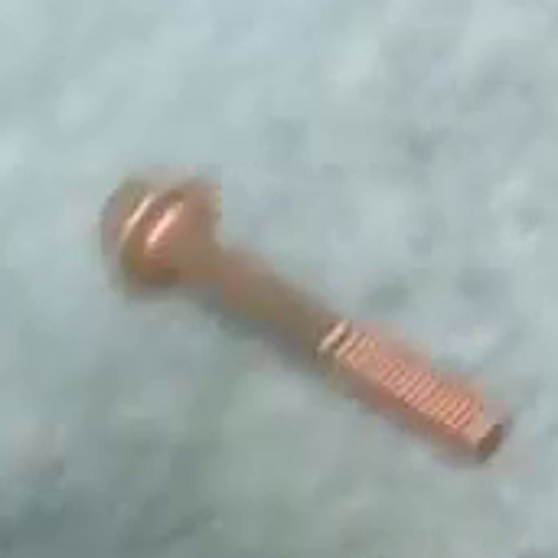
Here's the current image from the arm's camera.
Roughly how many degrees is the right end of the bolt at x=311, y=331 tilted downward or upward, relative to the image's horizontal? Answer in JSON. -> {"direction": "down", "degrees": 31}
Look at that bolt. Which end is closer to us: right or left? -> the right end
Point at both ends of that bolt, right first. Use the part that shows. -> x=501, y=445 and x=103, y=206
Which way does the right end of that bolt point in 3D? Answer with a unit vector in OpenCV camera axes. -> [0.72, 0.43, -0.55]
